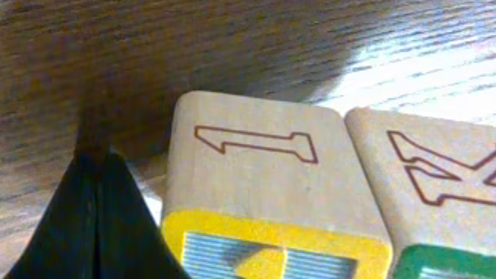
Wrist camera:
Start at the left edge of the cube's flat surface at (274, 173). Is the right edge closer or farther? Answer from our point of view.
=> farther
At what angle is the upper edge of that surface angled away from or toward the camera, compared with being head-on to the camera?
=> away from the camera by 44 degrees
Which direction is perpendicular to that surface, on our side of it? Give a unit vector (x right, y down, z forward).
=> [0.19, -0.72, -0.67]
